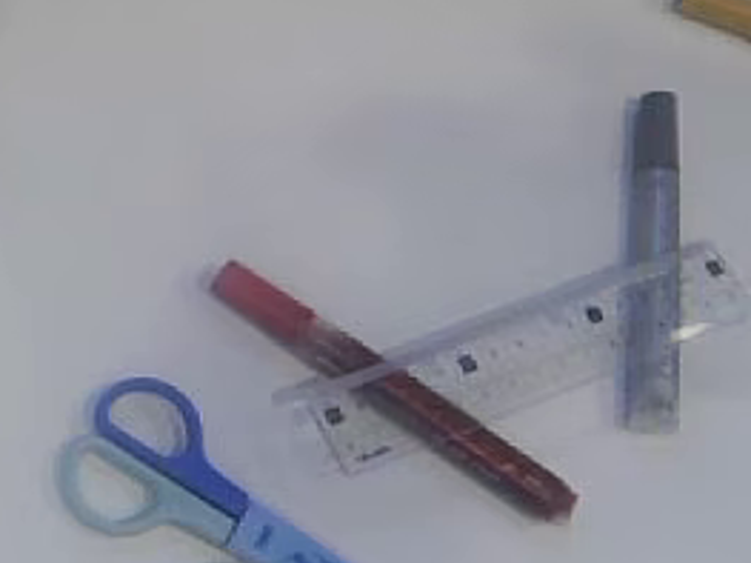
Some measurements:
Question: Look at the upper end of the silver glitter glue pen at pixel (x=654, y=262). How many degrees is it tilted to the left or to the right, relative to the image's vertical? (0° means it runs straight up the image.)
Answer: 0 deg

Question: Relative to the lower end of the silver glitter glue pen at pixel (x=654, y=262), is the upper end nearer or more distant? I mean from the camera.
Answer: More distant

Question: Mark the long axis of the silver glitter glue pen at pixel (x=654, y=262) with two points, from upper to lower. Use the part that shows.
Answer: (x=655, y=92) and (x=652, y=432)

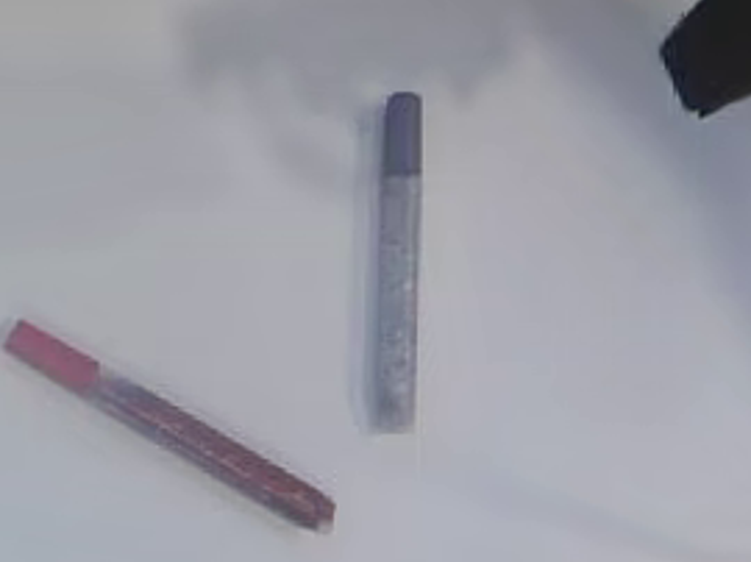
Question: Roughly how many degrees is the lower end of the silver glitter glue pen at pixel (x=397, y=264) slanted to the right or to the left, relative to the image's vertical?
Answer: To the left by 2 deg

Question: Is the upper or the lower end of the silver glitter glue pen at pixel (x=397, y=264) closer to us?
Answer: The lower end

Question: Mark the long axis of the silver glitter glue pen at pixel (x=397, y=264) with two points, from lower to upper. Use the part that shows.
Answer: (x=392, y=432) and (x=403, y=93)

